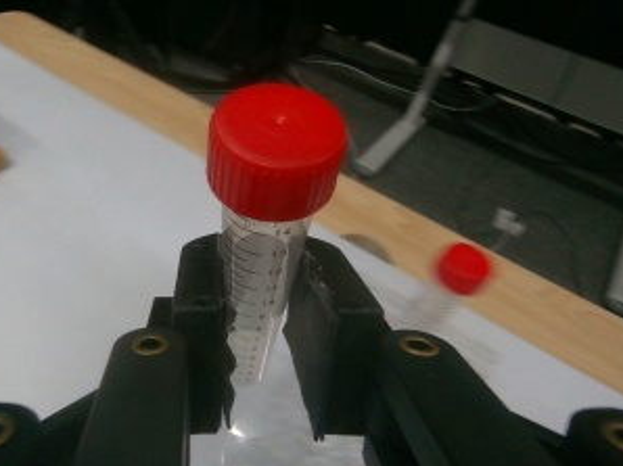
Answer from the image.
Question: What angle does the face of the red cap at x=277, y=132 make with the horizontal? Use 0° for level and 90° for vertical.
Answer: 9°.

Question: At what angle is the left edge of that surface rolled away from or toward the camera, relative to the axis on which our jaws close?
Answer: Toward the camera by 2°.

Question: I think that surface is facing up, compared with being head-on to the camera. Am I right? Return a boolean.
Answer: True

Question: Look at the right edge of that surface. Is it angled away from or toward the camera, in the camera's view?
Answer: Away from the camera.

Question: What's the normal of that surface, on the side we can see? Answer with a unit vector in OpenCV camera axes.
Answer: [0.22, -0.56, -0.80]

